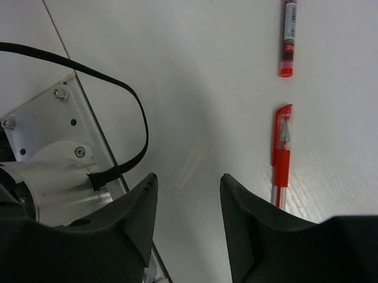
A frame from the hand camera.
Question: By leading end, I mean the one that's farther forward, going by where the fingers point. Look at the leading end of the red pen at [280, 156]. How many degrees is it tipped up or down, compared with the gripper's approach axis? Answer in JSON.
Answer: {"direction": "up", "degrees": 39}

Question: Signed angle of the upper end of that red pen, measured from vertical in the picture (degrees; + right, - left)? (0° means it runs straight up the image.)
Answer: 3

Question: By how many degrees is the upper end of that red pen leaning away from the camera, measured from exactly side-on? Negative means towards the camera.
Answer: 1

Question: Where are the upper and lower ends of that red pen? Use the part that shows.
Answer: [282, 104] and [278, 208]

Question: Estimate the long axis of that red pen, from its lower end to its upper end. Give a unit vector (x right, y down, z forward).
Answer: (0.06, -1.00, 0.05)

